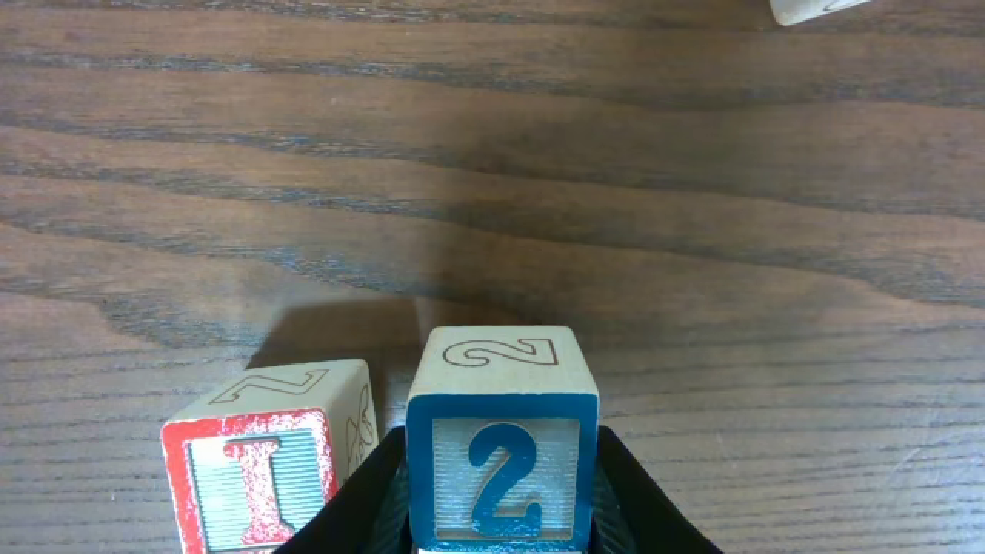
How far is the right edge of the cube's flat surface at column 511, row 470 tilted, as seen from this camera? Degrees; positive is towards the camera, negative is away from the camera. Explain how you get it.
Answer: Normal (right, down, forward): x=0.00, y=0.10, z=-0.99
Result: -2
